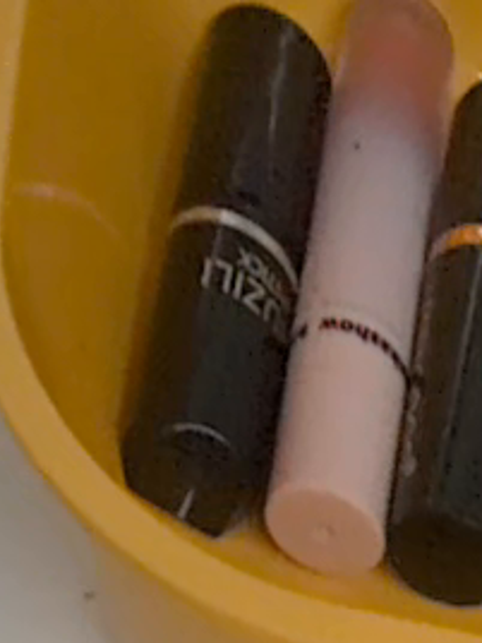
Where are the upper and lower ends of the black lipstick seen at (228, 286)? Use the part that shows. (281, 17) and (180, 527)
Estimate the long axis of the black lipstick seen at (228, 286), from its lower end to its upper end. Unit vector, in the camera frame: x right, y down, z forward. (0.25, -0.79, 0.56)
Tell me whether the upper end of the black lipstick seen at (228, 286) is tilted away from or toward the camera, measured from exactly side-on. Away
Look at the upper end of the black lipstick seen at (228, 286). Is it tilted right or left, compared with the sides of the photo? Right
